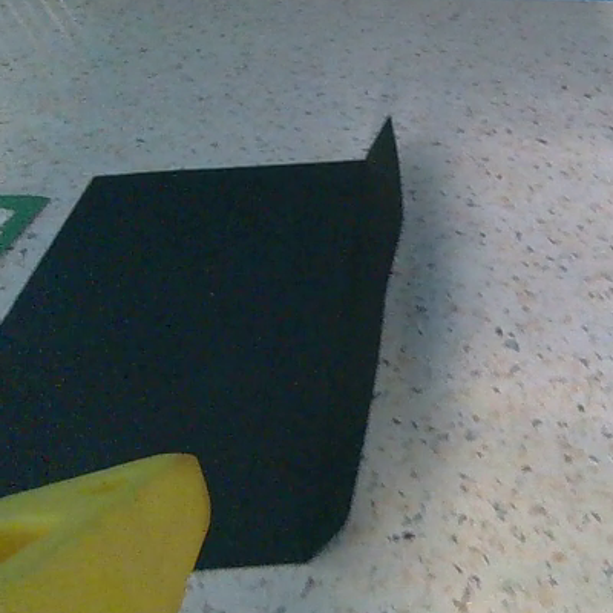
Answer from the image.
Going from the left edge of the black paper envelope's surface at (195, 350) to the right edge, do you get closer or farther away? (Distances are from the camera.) Closer
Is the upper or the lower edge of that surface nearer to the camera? Lower
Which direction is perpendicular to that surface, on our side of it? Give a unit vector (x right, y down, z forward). x=-0.26, y=-0.64, z=-0.73
